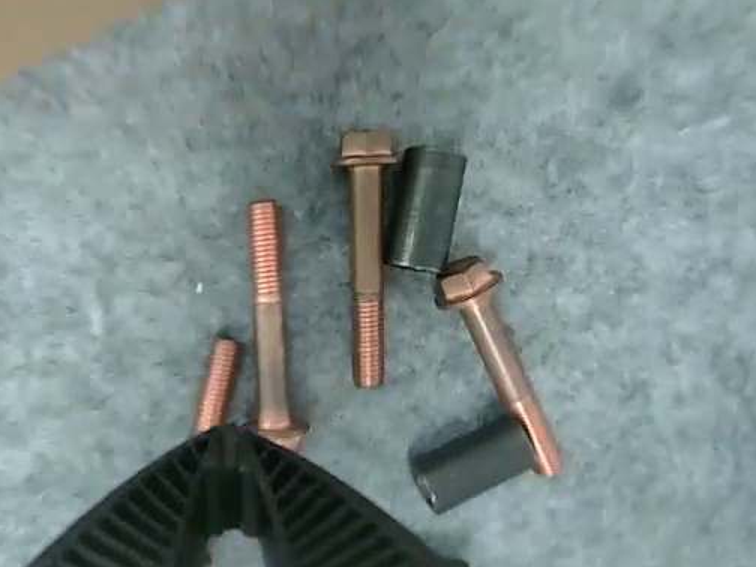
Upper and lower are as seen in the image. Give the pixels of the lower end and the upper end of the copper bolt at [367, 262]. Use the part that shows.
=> [368, 387] and [367, 131]
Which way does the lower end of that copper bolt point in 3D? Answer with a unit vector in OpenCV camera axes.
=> [0.01, 0.99, 0.15]
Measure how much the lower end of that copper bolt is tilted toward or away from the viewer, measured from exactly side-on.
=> Away from the viewer by 7 degrees
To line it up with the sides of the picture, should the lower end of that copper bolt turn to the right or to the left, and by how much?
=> 0 degrees
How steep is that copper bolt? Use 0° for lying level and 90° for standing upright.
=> 5 degrees
